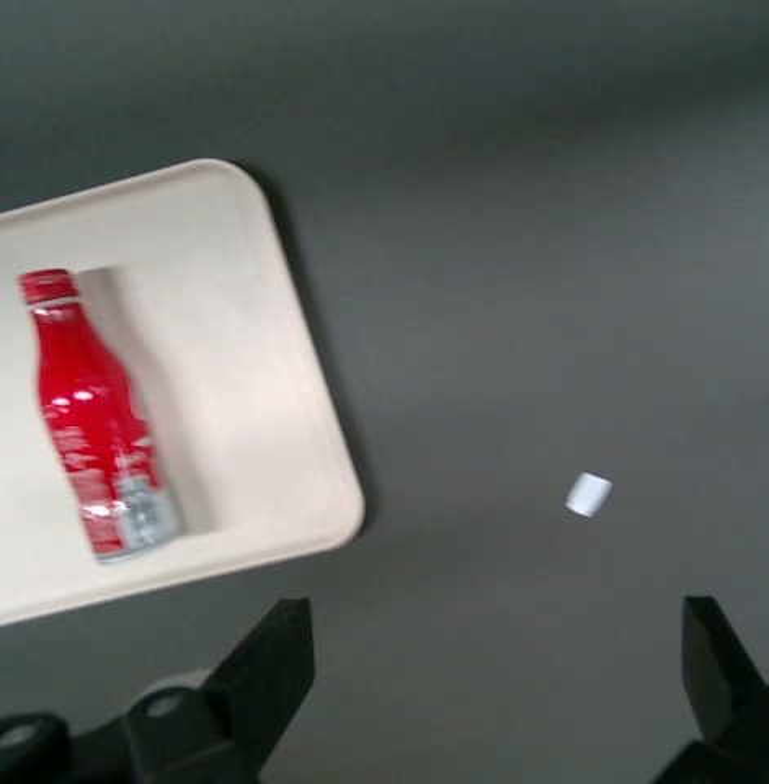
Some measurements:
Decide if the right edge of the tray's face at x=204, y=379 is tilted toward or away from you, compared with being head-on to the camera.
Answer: Toward.
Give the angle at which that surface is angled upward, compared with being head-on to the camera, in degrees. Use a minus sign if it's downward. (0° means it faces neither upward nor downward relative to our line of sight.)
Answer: -11
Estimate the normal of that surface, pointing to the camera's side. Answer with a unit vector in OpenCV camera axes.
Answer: [-0.23, 0.19, -0.95]
